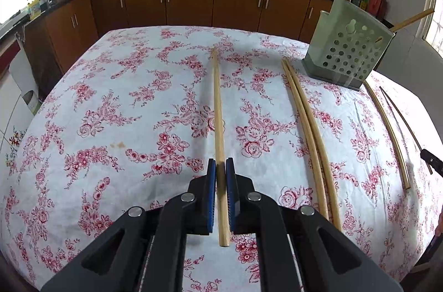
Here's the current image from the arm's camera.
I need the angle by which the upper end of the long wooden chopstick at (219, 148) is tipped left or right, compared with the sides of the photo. 3° left
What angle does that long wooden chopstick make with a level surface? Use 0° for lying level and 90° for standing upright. 4°
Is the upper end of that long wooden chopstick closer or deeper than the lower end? deeper
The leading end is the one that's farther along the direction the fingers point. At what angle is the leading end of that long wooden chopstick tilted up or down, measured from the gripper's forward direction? 33° up
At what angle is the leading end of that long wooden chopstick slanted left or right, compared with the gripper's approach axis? 3° left
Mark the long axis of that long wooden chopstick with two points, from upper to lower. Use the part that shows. (214, 48) and (225, 247)
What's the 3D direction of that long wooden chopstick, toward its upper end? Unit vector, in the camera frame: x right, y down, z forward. x=-0.05, y=-0.84, z=0.54
